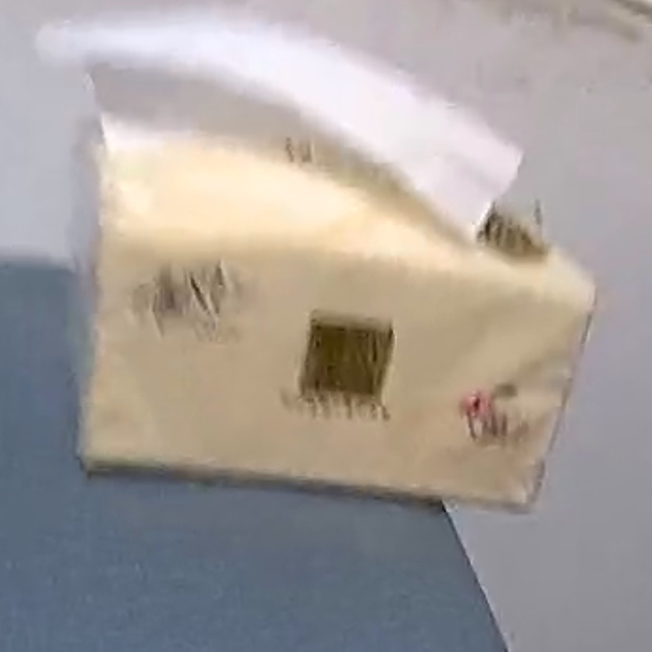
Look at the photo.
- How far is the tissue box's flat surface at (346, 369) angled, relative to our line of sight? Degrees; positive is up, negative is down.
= -29
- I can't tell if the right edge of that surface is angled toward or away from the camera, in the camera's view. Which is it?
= Away.
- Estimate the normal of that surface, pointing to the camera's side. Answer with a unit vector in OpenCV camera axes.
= [0.20, 0.43, -0.88]
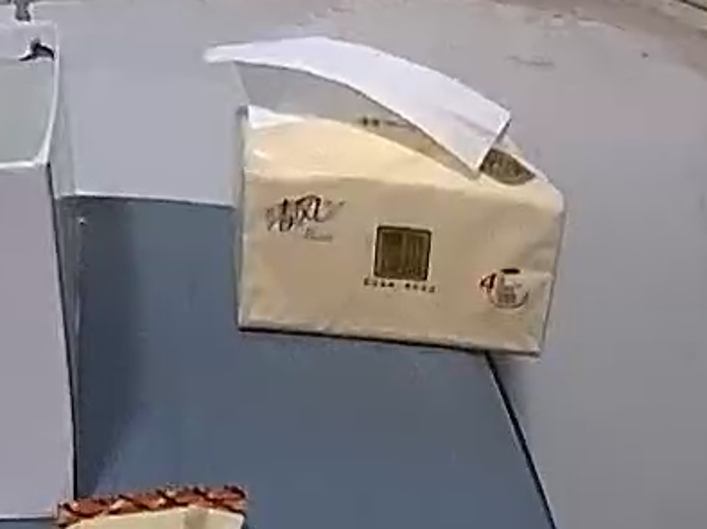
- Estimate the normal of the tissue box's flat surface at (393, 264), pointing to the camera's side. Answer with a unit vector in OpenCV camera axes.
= [0.10, 0.40, -0.91]
